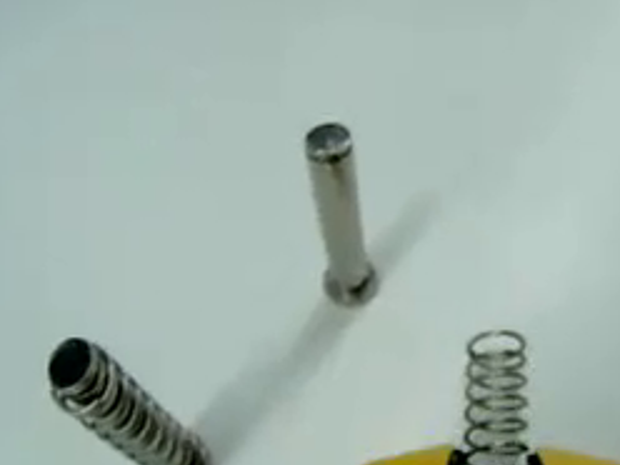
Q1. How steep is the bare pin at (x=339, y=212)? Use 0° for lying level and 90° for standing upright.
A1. 88 deg.

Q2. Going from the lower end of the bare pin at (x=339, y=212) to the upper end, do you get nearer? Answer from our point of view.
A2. Yes.

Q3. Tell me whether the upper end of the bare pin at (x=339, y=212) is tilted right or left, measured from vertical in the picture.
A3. Left.

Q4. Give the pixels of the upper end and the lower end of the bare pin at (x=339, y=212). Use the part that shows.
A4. (x=324, y=123) and (x=357, y=301)

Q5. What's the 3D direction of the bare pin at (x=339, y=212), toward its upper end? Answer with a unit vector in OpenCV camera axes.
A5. [-0.17, -0.65, -0.74]

